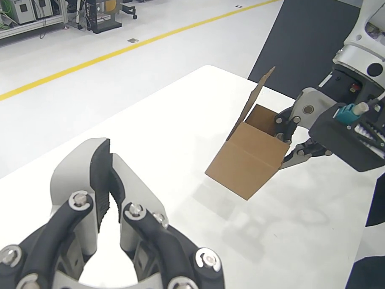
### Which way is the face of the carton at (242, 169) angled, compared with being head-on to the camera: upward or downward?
Downward

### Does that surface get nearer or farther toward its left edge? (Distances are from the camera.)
Farther

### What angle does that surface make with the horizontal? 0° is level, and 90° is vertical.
87 degrees

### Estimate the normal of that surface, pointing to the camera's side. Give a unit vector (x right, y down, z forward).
x=-0.45, y=0.48, z=-0.75

